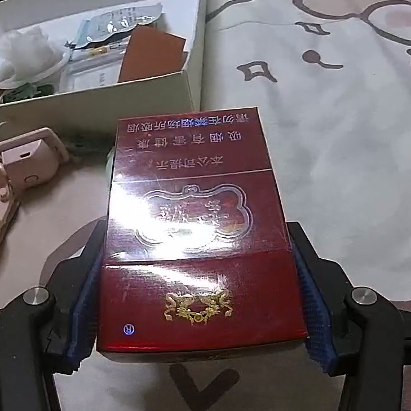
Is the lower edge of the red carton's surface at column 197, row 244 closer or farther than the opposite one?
closer

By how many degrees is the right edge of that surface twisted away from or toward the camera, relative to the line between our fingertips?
3° toward the camera

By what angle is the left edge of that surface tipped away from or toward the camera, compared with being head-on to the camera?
3° away from the camera

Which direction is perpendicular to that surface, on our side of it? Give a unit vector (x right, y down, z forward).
x=-0.04, y=-0.55, z=-0.83

